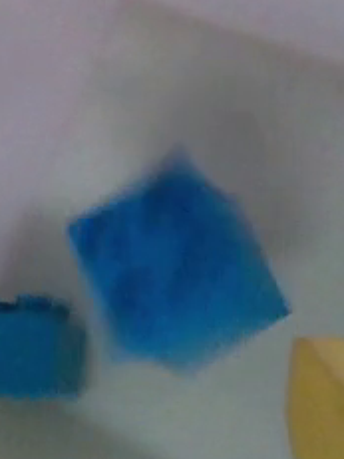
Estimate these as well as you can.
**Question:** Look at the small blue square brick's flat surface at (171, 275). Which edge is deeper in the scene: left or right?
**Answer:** left

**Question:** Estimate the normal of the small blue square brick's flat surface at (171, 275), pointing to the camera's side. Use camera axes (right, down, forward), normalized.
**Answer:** [-0.15, -0.16, -0.97]

